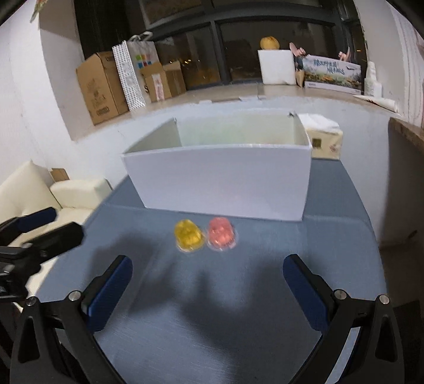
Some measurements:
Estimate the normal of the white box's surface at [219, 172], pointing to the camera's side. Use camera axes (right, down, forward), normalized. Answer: (-0.28, 0.64, -0.71)
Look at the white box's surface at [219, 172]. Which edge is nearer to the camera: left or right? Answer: right
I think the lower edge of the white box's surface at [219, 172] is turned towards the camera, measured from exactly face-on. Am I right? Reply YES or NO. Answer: NO
